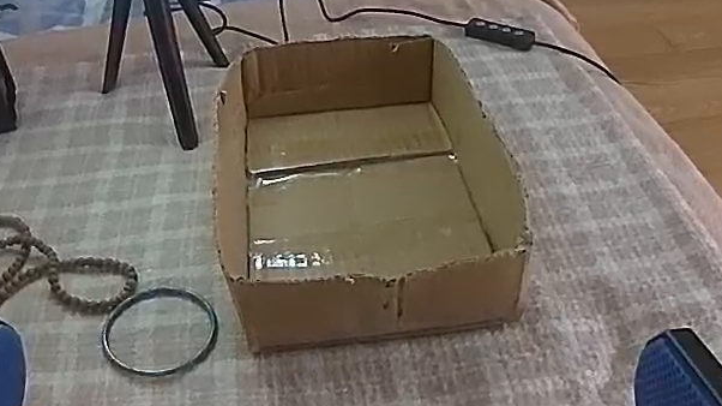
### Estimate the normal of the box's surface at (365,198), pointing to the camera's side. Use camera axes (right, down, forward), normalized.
x=-0.03, y=-0.77, z=-0.64

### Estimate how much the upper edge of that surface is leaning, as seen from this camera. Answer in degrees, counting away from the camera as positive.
51

